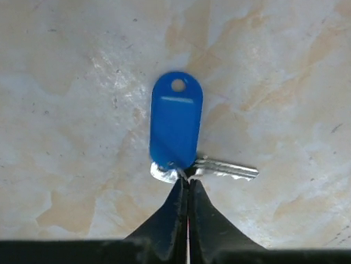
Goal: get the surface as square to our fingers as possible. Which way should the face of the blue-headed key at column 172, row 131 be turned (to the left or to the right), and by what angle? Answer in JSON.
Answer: {"turn": "right", "degrees": 2}
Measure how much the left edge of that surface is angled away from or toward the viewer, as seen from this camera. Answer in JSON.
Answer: {"direction": "away", "degrees": 6}
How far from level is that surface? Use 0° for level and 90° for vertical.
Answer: 1°
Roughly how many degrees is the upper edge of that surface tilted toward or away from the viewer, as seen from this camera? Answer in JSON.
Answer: {"direction": "toward", "degrees": 30}
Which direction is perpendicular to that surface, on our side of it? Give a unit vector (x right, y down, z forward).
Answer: [-0.09, 0.50, -0.86]
